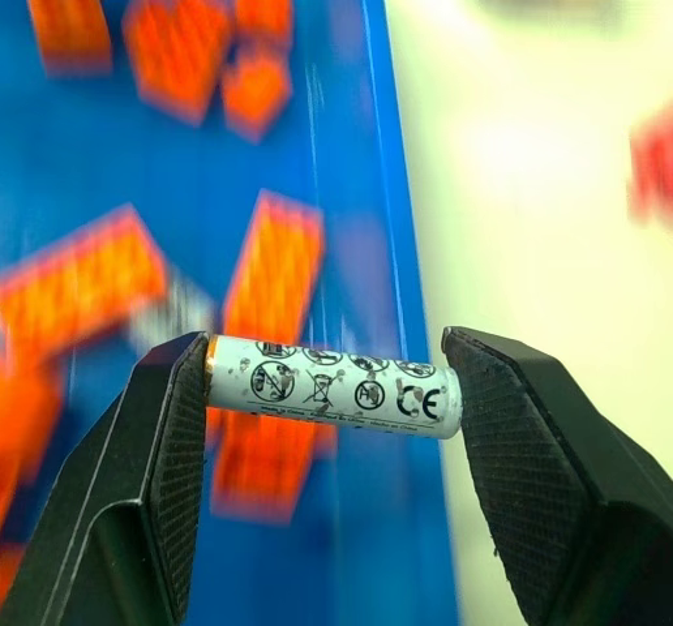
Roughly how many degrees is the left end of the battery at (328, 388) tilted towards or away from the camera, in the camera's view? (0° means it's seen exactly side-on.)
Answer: 5 degrees towards the camera
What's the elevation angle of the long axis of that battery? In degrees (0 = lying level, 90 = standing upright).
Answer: 13 degrees
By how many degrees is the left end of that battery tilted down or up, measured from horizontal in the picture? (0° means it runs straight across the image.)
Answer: 8 degrees up
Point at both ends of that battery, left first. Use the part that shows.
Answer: (204, 369) and (462, 408)
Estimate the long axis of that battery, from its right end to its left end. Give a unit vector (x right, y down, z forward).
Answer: x=-0.99, y=-0.14, z=-0.08
